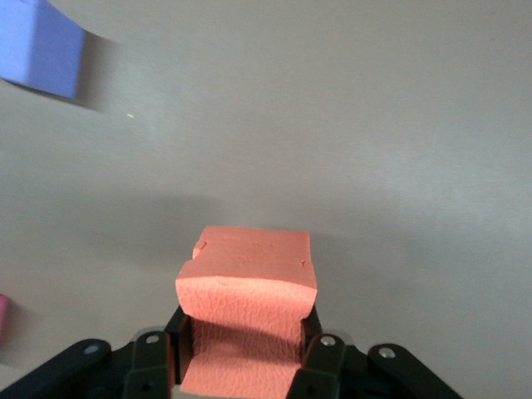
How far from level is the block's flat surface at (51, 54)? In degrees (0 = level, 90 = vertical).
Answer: 89 degrees
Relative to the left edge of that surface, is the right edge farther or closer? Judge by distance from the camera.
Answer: farther
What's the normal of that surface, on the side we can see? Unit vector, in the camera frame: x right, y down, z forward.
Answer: (0.97, 0.25, 0.07)
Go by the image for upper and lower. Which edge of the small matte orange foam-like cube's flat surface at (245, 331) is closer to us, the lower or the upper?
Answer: upper
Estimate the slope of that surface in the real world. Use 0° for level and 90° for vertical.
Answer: 6 degrees
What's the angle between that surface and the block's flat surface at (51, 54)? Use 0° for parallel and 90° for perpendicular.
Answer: 87 degrees
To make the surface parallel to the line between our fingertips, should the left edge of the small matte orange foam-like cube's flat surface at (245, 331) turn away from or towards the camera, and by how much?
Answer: turn it towards the camera by 2 degrees
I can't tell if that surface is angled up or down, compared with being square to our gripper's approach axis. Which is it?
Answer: down
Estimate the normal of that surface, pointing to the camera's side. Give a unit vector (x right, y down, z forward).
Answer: (-0.04, 0.22, -0.98)
